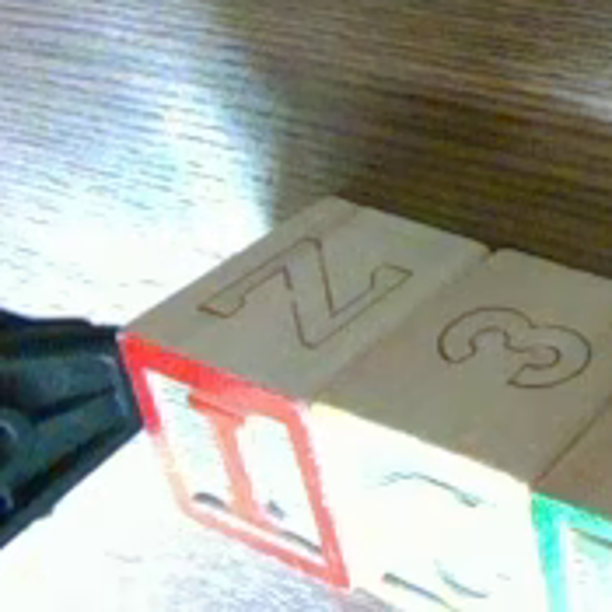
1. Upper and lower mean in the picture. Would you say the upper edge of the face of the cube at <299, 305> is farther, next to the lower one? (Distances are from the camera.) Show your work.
Normal (right, down, forward): [-0.29, -0.77, -0.57]
Result: Yes
